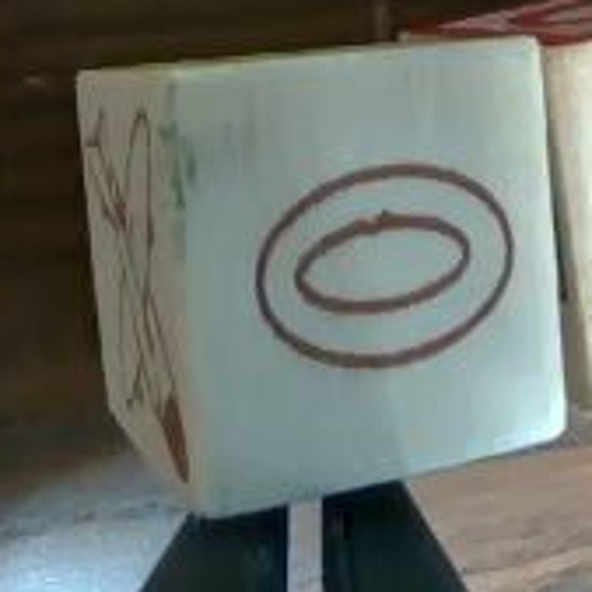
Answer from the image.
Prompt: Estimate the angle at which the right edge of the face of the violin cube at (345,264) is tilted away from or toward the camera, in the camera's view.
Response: away by 23 degrees

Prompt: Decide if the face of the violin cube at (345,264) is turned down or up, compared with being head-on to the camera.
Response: down

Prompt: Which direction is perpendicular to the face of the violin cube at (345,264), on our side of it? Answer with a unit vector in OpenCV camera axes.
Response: [0.34, 0.21, -0.92]

